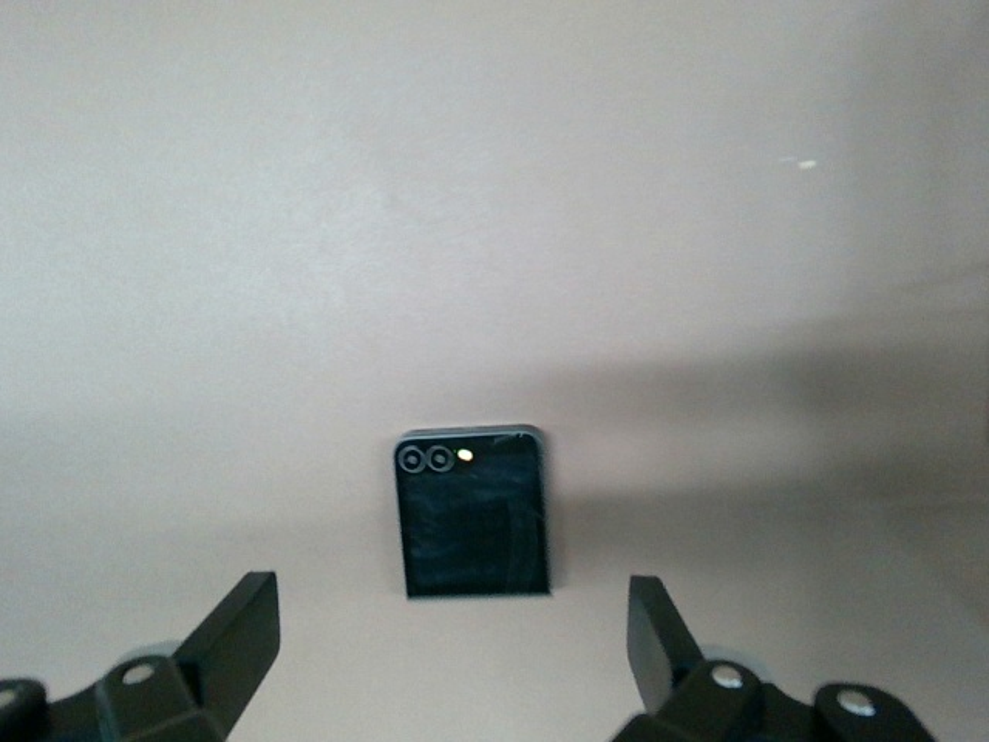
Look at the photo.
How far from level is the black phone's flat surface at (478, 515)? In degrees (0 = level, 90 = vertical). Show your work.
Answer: Normal (right, down, forward): x=-0.07, y=0.13, z=-0.99
Up: x=-0.09, y=0.12, z=-0.99
Result: 1 deg
